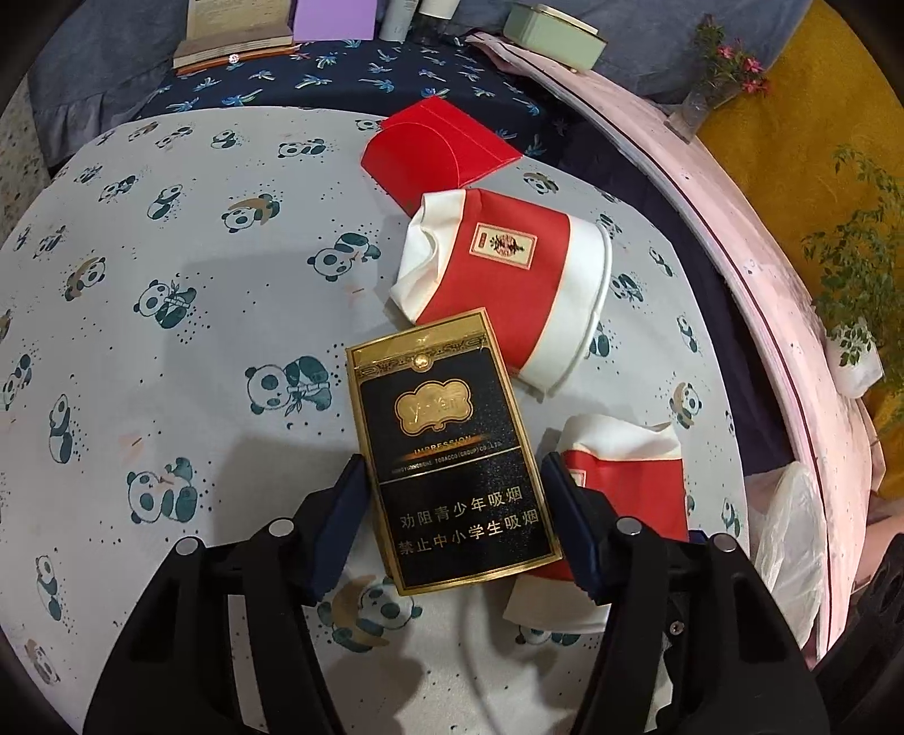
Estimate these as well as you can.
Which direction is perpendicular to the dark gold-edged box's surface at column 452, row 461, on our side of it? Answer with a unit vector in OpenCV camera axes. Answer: [-0.13, -0.30, -0.94]
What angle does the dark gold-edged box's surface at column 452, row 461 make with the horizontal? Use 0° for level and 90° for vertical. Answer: 26°
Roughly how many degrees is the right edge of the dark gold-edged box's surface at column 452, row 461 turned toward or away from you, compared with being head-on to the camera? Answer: Toward by 7°
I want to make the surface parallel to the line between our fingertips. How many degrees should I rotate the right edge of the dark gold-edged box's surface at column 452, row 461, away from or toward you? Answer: Turn it away from me by 8°
